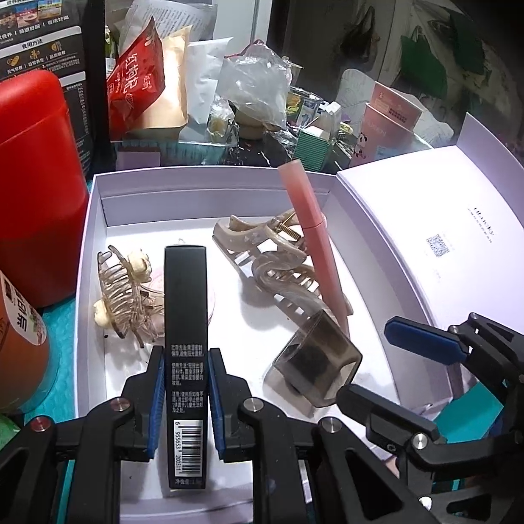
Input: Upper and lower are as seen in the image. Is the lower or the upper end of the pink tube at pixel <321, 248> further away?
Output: The lower end
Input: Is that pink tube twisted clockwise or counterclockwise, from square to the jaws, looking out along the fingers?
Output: Counterclockwise
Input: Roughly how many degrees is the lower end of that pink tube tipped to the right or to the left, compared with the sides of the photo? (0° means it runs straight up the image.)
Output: 18 degrees to the right
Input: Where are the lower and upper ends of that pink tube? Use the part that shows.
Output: <344, 338> and <286, 163>
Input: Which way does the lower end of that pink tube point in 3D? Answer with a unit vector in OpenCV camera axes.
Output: (0.37, 0.88, 0.29)
